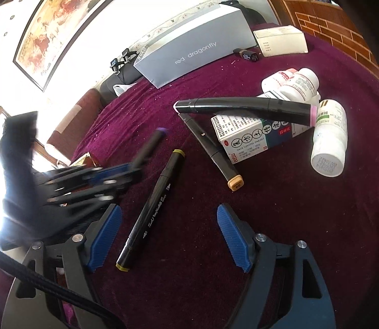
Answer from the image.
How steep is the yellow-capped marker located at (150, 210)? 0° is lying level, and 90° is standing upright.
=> 1°
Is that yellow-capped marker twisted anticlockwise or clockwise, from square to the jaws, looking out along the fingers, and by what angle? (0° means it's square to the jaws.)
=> clockwise by 31°
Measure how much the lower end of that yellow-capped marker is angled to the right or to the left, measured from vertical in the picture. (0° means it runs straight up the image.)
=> to the left by 27°
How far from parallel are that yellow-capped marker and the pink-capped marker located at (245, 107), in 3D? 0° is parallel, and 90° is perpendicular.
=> 78°
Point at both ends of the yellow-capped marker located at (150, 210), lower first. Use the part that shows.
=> (119, 270) and (181, 150)
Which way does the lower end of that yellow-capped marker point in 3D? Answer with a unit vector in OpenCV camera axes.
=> [-0.39, 0.83, -0.40]
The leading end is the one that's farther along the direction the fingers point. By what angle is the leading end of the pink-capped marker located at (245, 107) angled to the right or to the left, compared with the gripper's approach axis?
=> to the left by 37°
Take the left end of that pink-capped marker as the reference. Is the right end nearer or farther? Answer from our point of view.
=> nearer
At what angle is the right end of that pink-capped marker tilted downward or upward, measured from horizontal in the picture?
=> downward by 4°
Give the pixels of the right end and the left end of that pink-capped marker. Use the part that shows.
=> (315, 117) and (173, 107)
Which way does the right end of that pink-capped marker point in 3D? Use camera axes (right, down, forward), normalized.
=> [0.70, 0.25, -0.67]
